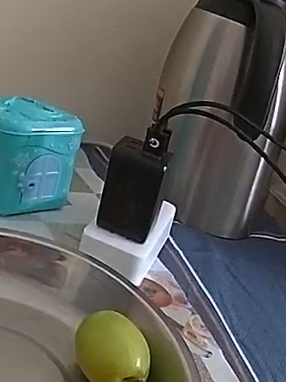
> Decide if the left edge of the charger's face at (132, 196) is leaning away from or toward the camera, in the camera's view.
Away from the camera.
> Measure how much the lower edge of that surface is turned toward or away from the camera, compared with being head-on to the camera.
Away from the camera by 20 degrees.
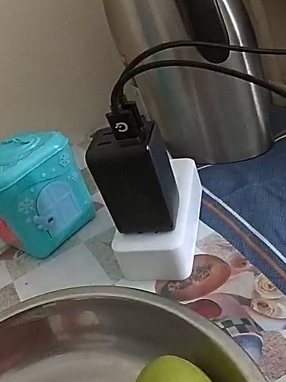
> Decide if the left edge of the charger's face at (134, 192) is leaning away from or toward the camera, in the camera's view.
Away from the camera.
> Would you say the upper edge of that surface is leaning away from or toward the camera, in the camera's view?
Toward the camera.
